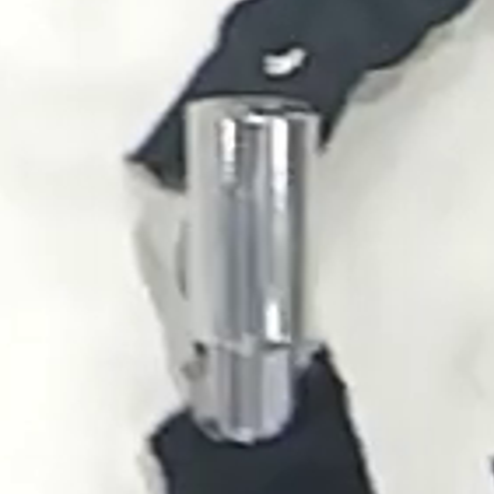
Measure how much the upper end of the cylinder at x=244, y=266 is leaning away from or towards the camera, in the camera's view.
Towards the camera by 4°

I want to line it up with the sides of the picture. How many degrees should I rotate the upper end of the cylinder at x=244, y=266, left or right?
Turn it left by 1°

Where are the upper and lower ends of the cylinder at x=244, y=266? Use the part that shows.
x=247, y=100 and x=240, y=438

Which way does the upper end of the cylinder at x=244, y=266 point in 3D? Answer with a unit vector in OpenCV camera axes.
(0.04, -1.00, -0.06)

